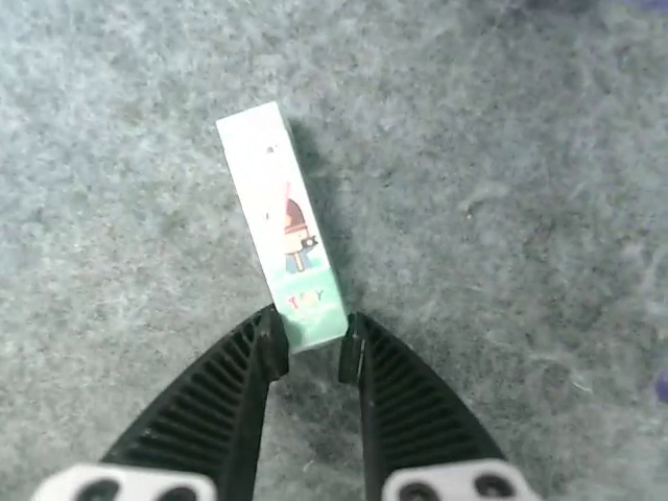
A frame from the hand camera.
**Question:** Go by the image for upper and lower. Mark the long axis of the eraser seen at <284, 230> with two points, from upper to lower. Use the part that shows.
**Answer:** <241, 111> and <324, 343>

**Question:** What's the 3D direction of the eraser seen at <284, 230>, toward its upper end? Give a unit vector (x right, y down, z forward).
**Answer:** x=-0.33, y=-0.94, z=-0.09

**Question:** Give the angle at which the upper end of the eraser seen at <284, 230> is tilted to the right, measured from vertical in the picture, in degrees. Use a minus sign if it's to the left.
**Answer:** -20

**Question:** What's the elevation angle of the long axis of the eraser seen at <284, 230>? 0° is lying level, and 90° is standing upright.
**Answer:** 5 degrees

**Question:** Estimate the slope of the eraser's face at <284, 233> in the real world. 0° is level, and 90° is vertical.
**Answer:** 7 degrees

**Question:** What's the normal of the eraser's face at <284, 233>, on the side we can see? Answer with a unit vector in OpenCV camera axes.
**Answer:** x=-0.04, y=0.11, z=-0.99

